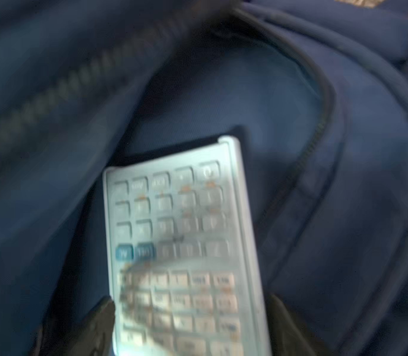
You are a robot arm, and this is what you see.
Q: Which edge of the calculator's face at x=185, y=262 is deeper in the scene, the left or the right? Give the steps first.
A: Normal (right, down, forward): x=-0.26, y=-0.07, z=-0.96
Result: left
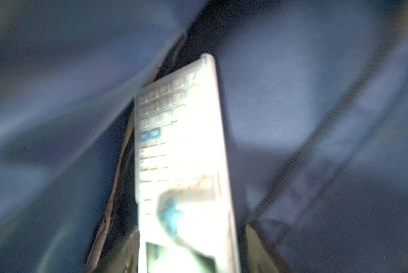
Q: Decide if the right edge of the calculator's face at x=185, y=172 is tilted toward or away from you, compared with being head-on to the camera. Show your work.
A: Normal (right, down, forward): x=-0.38, y=-0.10, z=-0.92
Result: toward
